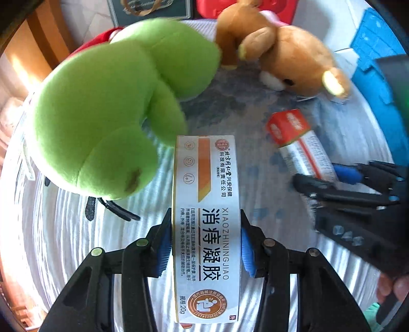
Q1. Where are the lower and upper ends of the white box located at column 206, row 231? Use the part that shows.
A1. column 209, row 324 and column 203, row 135

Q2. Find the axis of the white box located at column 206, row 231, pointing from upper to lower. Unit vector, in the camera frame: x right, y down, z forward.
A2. (0.03, 0.93, -0.37)

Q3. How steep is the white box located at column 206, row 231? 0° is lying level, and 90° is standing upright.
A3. 0°.

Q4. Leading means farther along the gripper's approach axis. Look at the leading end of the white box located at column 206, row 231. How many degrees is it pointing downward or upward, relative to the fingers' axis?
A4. Up by 56°.

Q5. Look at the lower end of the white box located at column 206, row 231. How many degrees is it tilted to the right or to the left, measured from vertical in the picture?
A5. Right by 2°.

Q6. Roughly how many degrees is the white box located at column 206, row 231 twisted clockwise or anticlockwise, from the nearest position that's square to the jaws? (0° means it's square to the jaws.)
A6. Anticlockwise by 2°.

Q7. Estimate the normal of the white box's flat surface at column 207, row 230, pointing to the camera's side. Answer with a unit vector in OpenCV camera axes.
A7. (0.01, -0.36, -0.93)

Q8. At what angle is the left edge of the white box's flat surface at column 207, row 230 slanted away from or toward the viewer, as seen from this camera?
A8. Toward by 2°.

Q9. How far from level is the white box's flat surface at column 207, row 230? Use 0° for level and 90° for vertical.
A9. 1°.

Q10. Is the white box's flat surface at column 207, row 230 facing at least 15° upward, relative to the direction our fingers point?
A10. Yes.

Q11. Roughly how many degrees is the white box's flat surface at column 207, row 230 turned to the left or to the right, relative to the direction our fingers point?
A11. 0°.

